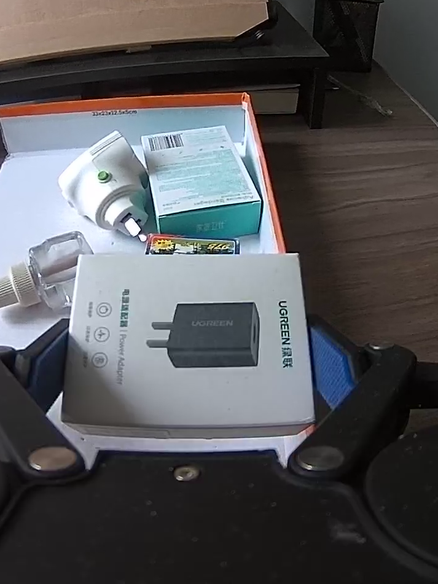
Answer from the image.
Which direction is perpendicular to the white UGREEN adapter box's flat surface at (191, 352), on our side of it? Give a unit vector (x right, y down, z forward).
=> x=0.06, y=-0.44, z=-0.90
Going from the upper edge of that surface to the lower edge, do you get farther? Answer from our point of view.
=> no
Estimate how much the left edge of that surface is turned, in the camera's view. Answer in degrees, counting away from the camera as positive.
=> 0
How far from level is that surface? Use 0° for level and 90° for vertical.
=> 13 degrees
